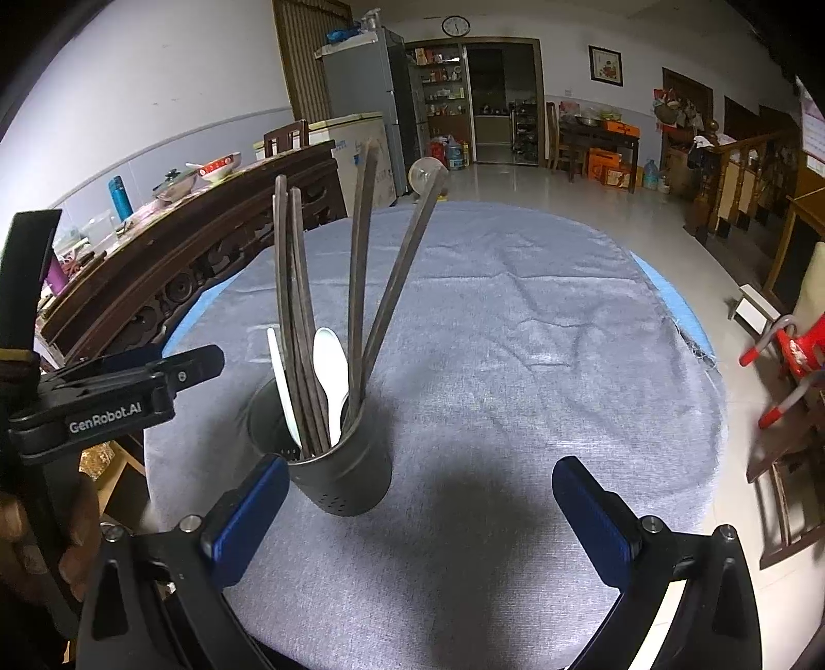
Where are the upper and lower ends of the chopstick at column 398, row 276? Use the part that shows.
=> column 441, row 167 and column 358, row 388
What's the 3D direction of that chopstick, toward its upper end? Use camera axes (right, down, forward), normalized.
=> [0.35, -0.88, -0.31]
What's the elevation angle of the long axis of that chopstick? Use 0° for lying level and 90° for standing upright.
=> 55°
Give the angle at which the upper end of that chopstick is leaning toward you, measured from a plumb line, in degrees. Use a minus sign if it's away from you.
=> -18
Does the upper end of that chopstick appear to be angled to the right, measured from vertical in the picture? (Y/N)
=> Y
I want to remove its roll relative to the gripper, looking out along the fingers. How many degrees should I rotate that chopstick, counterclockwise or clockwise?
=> turn it CCW by 21°
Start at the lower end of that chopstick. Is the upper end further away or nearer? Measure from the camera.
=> nearer
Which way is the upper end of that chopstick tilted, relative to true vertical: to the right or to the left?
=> right
